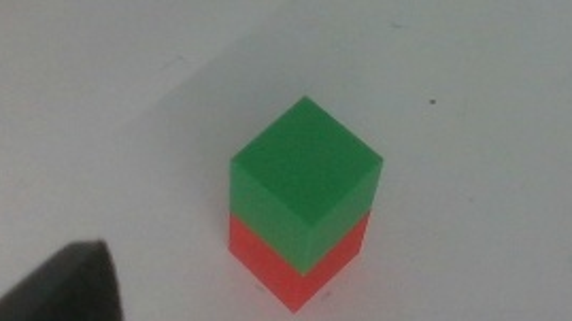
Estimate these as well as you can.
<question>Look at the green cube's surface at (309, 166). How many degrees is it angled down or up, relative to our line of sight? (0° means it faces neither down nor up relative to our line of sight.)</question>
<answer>Up by 25 degrees.</answer>
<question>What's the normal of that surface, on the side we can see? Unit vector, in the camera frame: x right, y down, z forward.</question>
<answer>(0.06, -0.43, -0.90)</answer>
